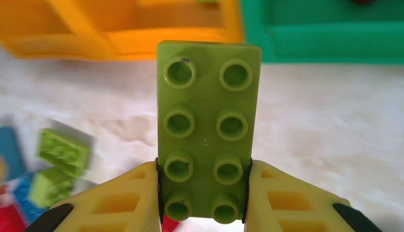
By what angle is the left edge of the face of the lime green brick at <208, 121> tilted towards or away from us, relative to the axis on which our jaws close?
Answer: 2 degrees away from us
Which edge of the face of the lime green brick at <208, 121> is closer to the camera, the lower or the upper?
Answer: The upper edge
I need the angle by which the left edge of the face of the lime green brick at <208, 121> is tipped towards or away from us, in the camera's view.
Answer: 0 degrees
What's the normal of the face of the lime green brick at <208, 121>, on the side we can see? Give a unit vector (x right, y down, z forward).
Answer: (-0.03, 0.33, -0.94)
